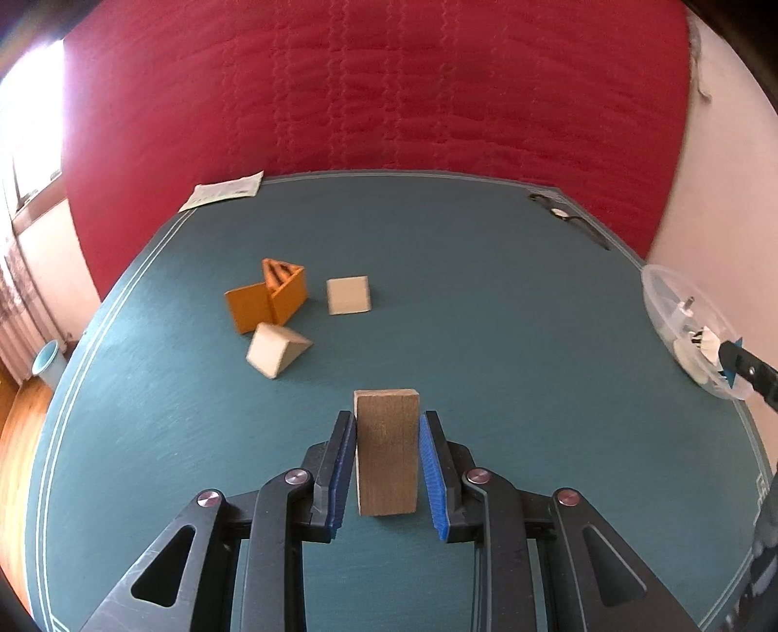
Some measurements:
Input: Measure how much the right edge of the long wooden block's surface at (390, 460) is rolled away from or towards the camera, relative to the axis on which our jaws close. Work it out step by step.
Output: Normal (right, down, forward): [0.15, -0.07, -0.99]
Line between the fingertips: [1.00, 0.01, 0.00]
Result: 8 degrees away
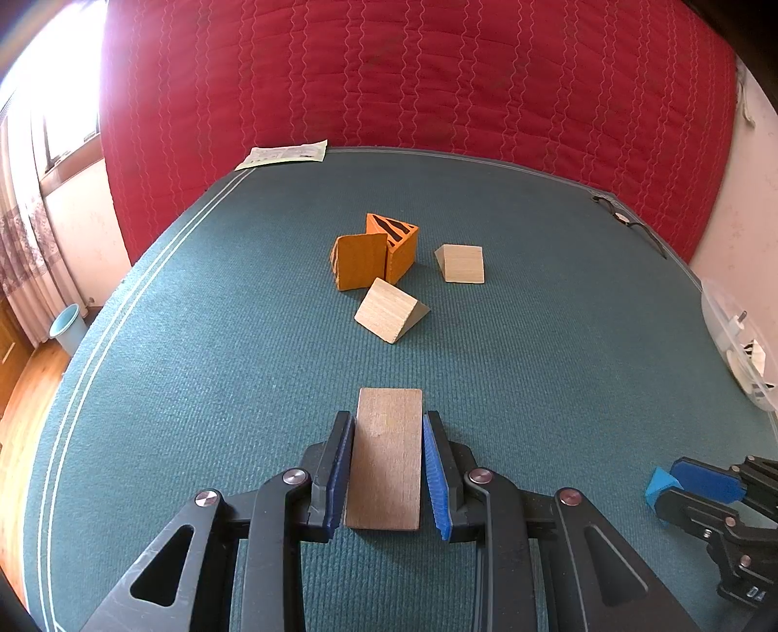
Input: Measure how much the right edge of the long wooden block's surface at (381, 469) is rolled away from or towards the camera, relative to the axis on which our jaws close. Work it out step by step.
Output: Normal (right, down, forward): [0.01, -0.64, -0.77]
Line between the fingertips: [1.00, 0.01, 0.00]
Result: 0 degrees
